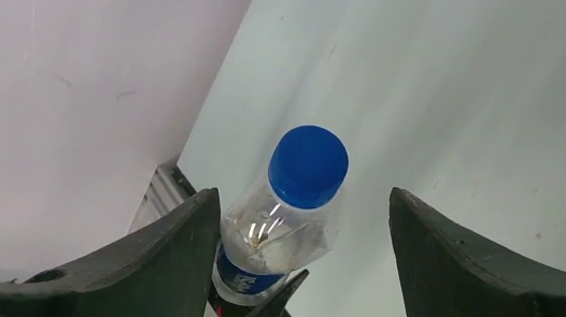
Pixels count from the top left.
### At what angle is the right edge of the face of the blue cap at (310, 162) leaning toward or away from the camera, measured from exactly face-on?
6° away

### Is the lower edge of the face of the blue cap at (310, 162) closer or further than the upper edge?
Closer

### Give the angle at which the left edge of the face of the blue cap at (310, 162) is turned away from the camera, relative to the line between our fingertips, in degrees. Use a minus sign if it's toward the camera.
-6

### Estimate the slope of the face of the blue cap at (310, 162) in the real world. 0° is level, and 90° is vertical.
49°

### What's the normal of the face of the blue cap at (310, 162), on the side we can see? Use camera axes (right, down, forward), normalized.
x=0.04, y=-0.40, z=-0.92

